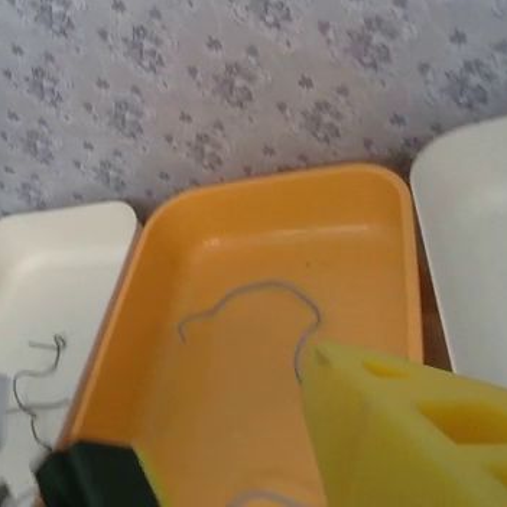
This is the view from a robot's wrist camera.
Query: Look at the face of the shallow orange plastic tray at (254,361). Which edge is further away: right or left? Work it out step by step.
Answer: Normal (right, down, forward): [-0.35, -0.58, -0.73]
Result: left
